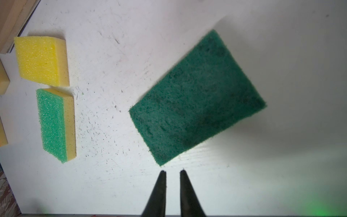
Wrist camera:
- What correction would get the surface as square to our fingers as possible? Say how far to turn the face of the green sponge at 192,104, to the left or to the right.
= turn it right by 25 degrees
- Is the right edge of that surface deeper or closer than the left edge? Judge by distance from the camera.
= closer
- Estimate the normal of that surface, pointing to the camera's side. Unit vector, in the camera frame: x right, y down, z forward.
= (-0.39, 0.19, -0.90)
